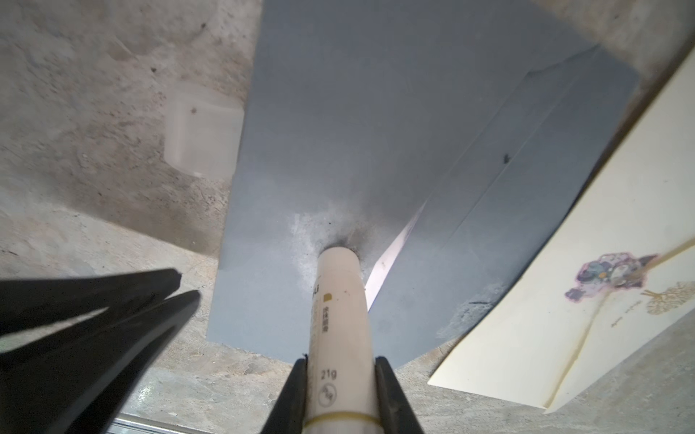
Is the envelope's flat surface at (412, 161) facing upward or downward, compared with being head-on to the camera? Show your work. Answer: Normal (right, down, forward): (-0.01, 0.47, -0.88)
Result: downward
